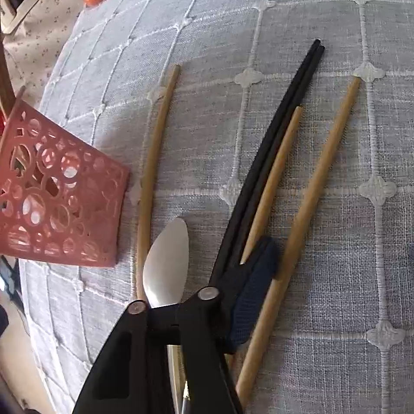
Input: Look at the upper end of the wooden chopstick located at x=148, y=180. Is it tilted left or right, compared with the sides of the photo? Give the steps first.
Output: Ends: upper x=179, y=65; lower x=143, y=300
Result: right
